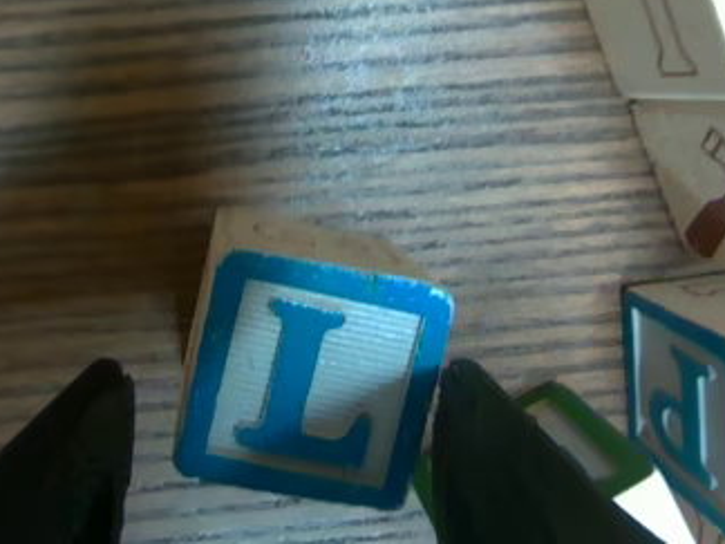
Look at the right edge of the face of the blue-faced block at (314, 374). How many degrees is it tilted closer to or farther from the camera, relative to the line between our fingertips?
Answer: 2° farther from the camera.
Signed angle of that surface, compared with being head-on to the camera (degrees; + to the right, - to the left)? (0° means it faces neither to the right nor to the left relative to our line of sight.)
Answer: 5
